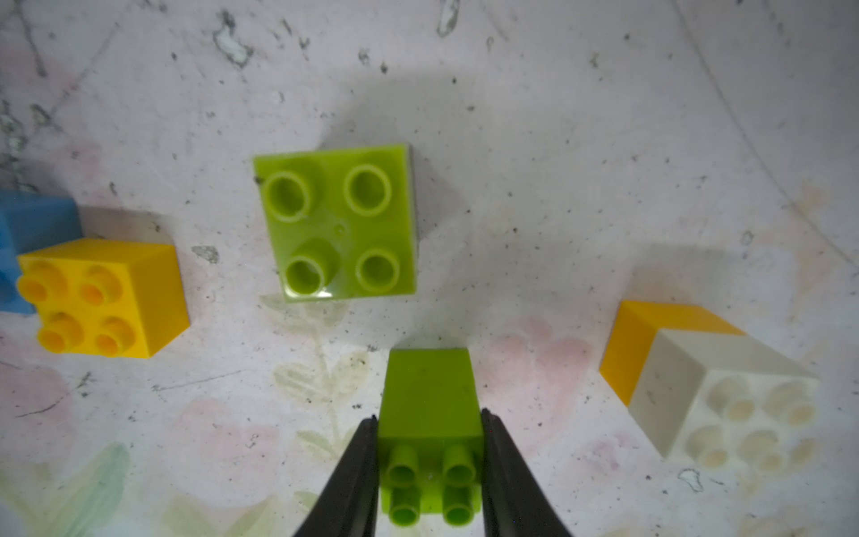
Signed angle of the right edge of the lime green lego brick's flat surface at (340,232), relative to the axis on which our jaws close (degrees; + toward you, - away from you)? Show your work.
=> Normal (right, down, forward): x=-0.02, y=0.30, z=-0.95
Line between the fingertips: x=1.00, y=0.01, z=0.01
Result: 1
